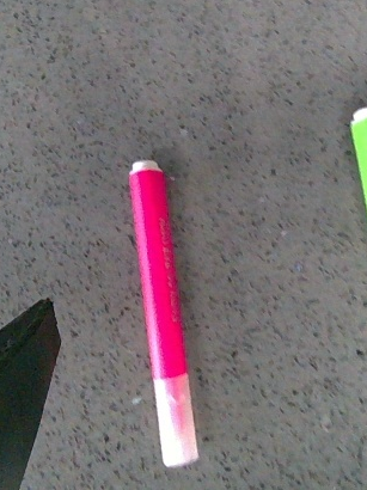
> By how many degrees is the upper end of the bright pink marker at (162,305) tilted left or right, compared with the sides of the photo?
left by 6 degrees
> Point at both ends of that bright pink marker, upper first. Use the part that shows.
(146,160) and (180,465)
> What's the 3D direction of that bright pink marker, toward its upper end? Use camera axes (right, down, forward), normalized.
x=-0.12, y=-0.98, z=0.12
